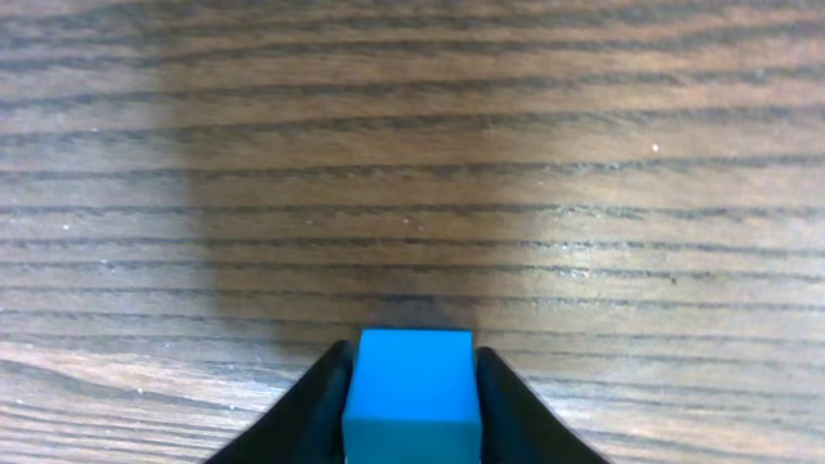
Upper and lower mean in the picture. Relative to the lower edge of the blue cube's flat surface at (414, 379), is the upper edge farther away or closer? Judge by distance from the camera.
Farther away
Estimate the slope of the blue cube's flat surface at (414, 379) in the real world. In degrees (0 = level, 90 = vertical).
88 degrees
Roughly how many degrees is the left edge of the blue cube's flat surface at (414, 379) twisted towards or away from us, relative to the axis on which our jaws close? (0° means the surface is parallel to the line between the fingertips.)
Towards by 1 degree
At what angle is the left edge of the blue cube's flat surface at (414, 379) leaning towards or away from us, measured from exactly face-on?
Towards by 3 degrees
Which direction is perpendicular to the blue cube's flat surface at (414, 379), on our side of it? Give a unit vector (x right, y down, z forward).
(0.04, -0.91, -0.42)
